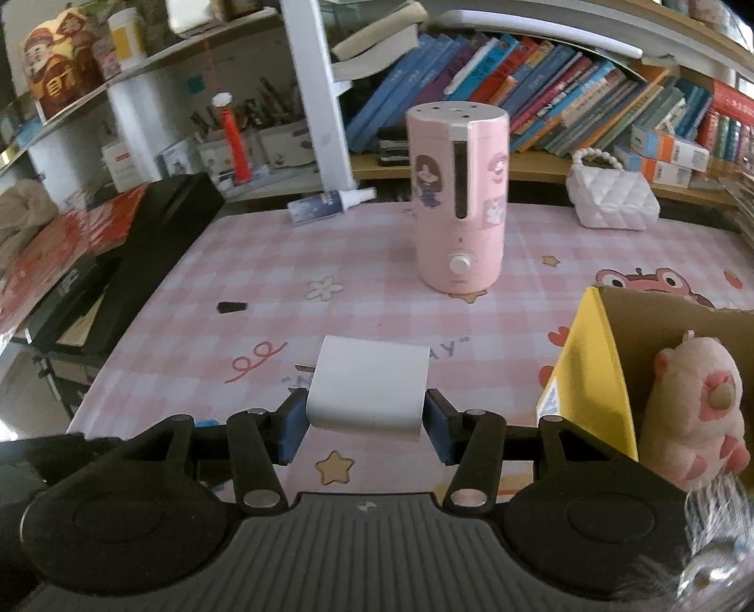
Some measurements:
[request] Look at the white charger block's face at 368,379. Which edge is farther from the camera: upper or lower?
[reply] Upper.
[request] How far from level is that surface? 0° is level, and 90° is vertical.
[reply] 7°.
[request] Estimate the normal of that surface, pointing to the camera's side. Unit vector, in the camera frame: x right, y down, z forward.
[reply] [-0.05, -0.64, -0.77]
